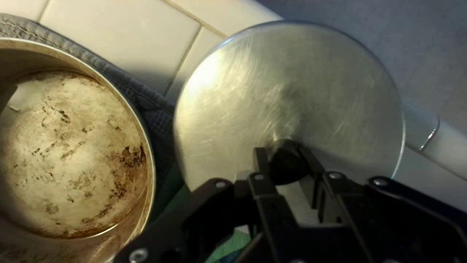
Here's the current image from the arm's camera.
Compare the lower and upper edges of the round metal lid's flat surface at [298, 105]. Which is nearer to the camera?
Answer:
upper
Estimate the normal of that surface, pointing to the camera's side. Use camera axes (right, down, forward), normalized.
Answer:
x=-0.07, y=0.27, z=-0.96
